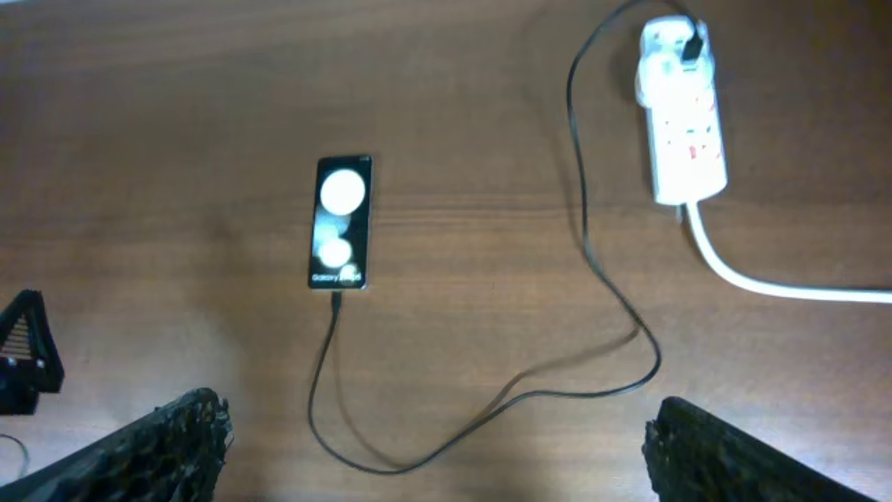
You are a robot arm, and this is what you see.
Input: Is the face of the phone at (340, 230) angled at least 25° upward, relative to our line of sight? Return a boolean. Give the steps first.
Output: Normal (right, down, forward): (-0.19, -0.22, -0.96)
Result: false
